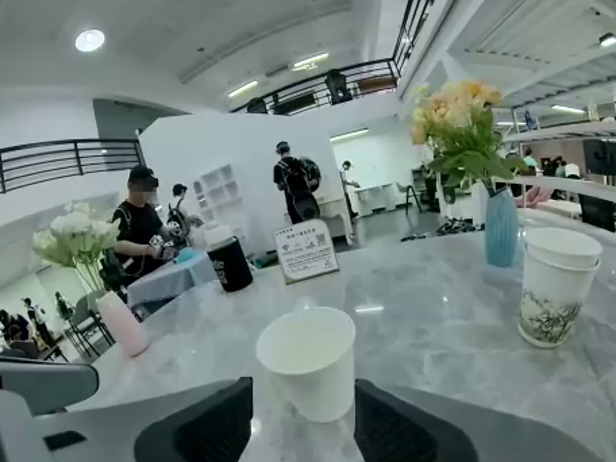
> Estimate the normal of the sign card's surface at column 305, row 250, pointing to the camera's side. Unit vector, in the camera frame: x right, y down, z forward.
[-0.01, -0.22, -0.98]
